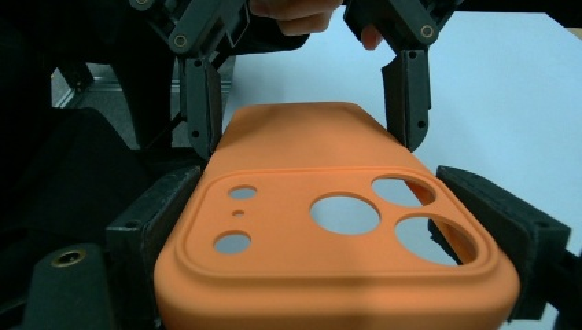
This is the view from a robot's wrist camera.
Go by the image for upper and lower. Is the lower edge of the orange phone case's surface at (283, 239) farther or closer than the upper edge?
closer
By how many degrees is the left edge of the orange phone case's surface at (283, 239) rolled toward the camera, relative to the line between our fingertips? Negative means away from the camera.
0
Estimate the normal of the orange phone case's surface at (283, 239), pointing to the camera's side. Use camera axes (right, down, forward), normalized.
x=0.00, y=-0.87, z=-0.49
